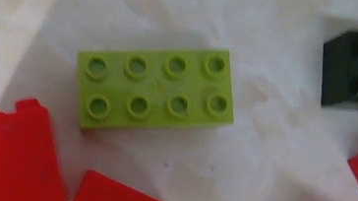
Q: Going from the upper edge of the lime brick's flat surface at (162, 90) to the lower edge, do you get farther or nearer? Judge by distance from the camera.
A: Nearer.
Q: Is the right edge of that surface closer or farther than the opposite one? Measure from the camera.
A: Farther.
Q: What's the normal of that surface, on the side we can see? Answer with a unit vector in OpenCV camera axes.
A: (0.26, -0.16, -0.95)
